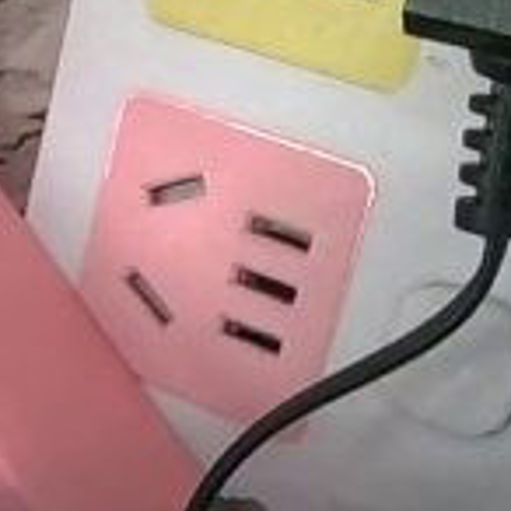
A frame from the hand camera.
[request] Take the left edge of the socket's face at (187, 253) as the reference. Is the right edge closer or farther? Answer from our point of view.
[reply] Closer.
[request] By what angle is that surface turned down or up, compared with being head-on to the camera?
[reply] Down by 7 degrees.
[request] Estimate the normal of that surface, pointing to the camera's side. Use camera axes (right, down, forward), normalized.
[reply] x=-0.44, y=0.11, z=-0.89
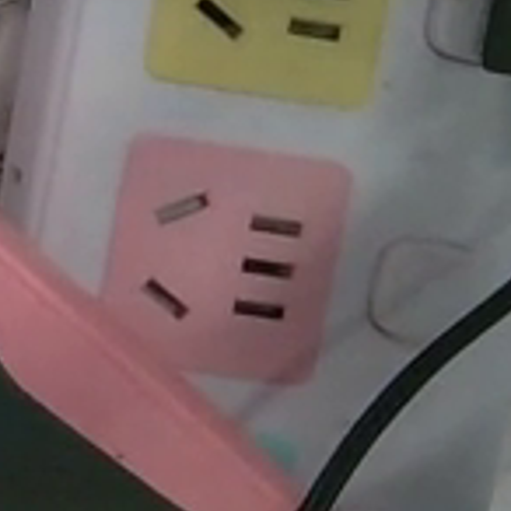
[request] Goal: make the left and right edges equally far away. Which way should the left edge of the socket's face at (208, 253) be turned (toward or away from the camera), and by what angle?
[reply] Turn it away from the camera by 16 degrees.
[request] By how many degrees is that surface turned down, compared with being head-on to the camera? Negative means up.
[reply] 12
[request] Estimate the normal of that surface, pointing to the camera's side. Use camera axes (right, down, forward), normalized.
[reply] x=0.30, y=0.20, z=-0.93
